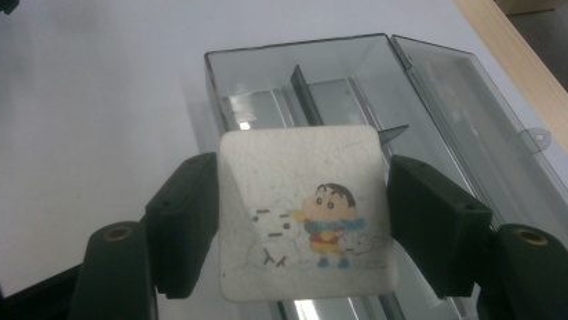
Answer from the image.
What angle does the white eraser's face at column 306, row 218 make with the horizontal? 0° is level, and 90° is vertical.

15°.

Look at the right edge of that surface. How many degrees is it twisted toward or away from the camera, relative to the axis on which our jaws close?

0°.

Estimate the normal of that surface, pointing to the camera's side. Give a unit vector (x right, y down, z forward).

x=0.03, y=-0.22, z=-0.98

